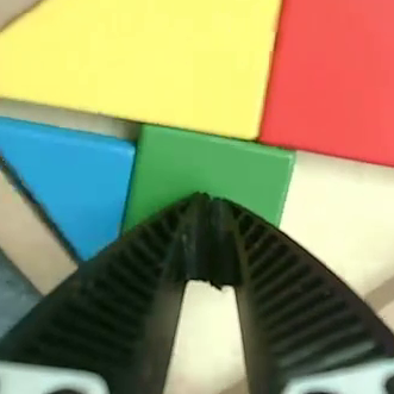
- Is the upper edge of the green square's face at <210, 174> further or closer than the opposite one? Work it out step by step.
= Normal (right, down, forward): x=-0.02, y=0.41, z=-0.91
Result: closer
